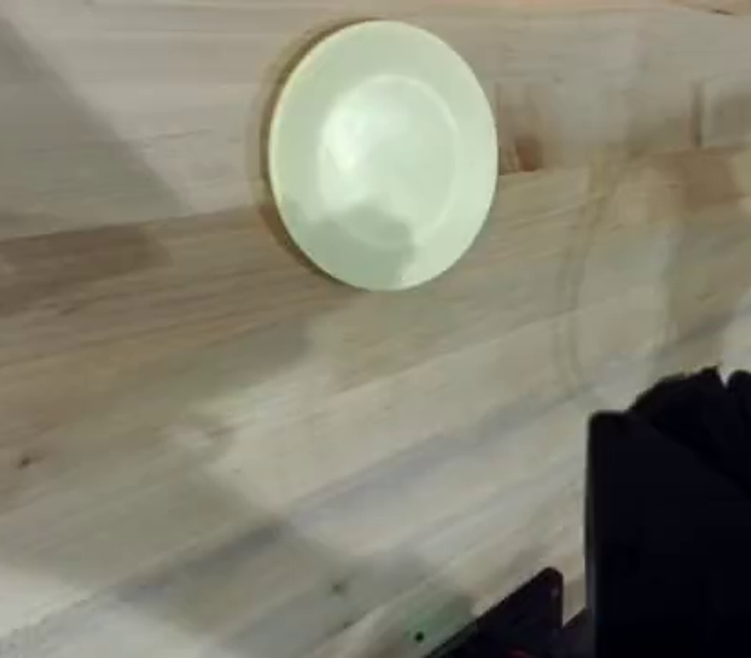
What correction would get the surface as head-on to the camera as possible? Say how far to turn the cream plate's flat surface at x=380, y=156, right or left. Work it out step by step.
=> Normal (right, down, forward): x=0.49, y=0.27, z=-0.83
Result: Turn it left by 30 degrees.
